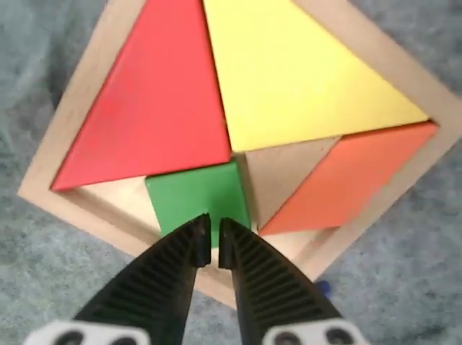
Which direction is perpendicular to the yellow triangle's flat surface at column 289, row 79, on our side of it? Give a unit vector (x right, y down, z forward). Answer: (0.00, 0.38, -0.93)
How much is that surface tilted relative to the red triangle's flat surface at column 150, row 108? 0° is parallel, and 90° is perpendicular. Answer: 3 degrees
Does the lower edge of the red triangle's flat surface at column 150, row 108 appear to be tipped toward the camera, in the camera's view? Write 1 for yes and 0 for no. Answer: 0
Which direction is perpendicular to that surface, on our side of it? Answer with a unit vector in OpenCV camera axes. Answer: (-0.05, 0.40, -0.92)
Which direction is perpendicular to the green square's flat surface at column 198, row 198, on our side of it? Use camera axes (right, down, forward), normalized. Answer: (-0.04, 0.48, -0.88)
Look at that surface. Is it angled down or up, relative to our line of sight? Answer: down
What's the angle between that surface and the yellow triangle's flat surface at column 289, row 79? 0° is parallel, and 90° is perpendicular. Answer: 7 degrees
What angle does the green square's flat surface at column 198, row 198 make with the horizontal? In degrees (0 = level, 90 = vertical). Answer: 4 degrees
